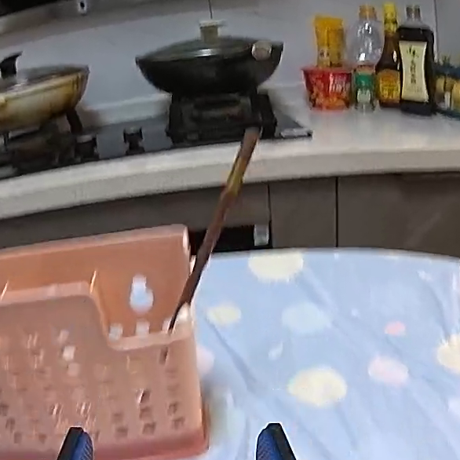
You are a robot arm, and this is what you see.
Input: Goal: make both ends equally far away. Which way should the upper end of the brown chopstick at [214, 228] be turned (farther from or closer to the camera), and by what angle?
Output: Turn it farther from the camera by 2°
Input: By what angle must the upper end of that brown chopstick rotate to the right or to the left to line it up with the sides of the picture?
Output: Turn it to the left by 22°
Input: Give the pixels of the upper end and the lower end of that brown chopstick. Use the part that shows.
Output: [256, 129] and [173, 328]
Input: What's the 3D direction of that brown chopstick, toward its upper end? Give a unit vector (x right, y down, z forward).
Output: [0.39, -0.92, -0.03]
